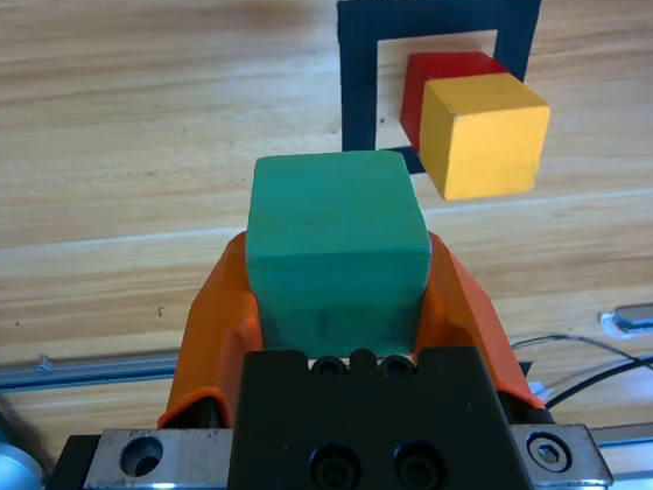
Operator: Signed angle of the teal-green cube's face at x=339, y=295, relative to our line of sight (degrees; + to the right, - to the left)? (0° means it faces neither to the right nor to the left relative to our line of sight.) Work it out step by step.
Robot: Normal (right, down, forward): x=0.06, y=0.66, z=-0.75
Result: 6
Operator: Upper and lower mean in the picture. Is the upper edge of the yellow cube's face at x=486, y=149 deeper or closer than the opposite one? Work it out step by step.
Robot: Normal (right, down, forward): x=0.09, y=0.63, z=-0.77
Result: closer
